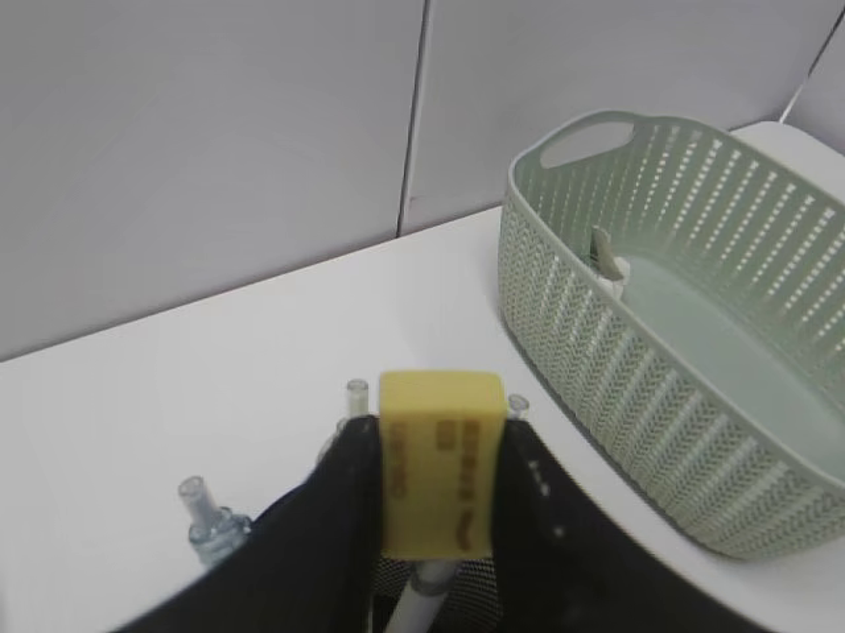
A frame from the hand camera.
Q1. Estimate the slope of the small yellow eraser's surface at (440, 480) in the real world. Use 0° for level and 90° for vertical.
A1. 67 deg

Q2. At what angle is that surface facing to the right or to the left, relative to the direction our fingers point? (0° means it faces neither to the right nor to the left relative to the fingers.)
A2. 2 deg to the right

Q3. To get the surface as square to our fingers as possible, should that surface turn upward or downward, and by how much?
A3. turn it 1 deg upward

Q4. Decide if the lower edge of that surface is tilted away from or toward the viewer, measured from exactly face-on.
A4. away from the viewer

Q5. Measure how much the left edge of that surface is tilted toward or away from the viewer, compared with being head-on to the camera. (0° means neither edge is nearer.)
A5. 4 deg toward the viewer

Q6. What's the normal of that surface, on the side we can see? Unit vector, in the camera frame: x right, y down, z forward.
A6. [0.03, 0.41, -0.91]

